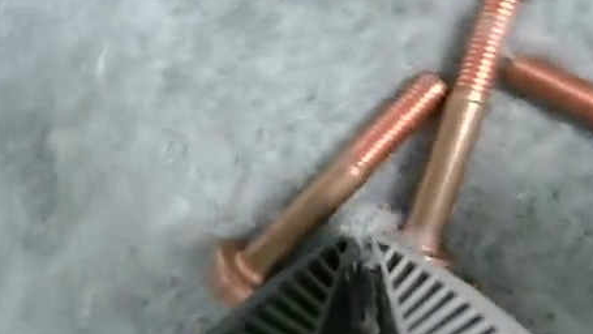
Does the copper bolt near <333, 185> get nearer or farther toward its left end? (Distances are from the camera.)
farther
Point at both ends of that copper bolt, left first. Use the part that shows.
<218, 295> and <441, 80>
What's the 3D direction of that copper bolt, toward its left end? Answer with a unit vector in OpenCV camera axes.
x=-0.70, y=0.69, z=0.19
